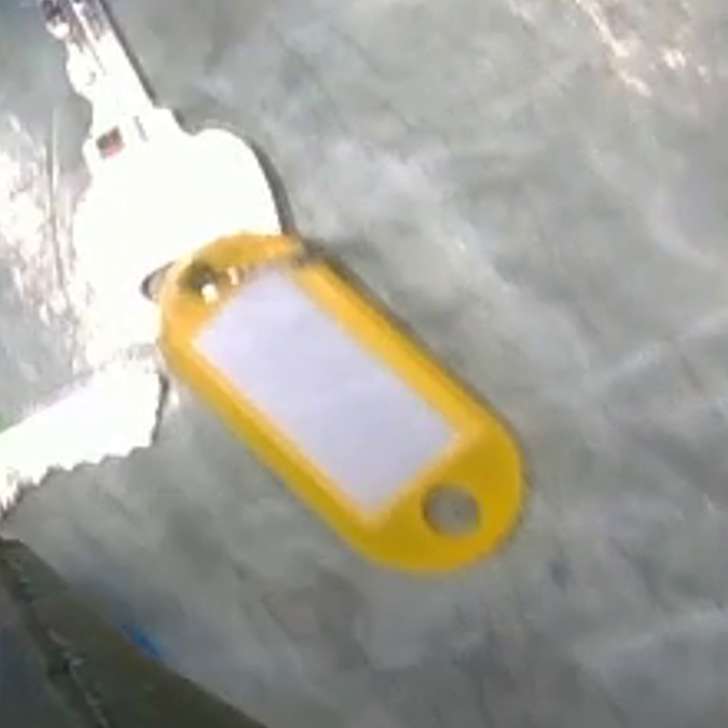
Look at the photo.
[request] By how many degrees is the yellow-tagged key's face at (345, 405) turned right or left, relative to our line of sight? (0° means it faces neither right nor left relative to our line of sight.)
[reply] left by 7°
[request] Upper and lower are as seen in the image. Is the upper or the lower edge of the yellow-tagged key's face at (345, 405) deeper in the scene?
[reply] lower
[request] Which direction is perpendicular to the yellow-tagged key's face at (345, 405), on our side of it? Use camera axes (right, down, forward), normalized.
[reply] x=-0.11, y=0.11, z=-0.99
